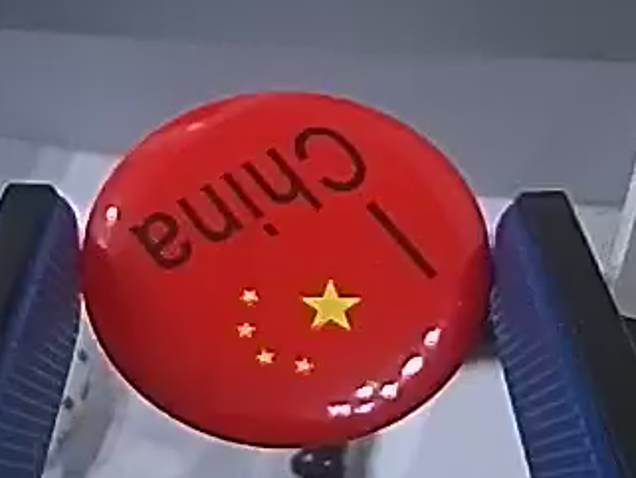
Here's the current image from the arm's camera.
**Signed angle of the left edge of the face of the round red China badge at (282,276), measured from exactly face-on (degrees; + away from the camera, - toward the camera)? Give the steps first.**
Normal (right, down, forward): [0.05, -0.42, -0.90]
Result: -2

